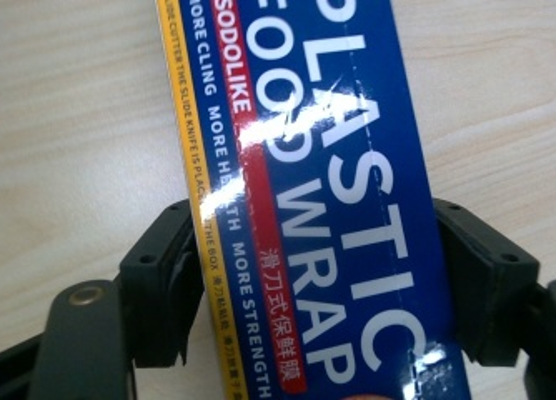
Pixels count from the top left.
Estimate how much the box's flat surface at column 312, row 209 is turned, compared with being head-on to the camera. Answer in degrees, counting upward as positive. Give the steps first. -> Normal (right, down, forward): (0.07, -0.06, -1.00)
Result: 2
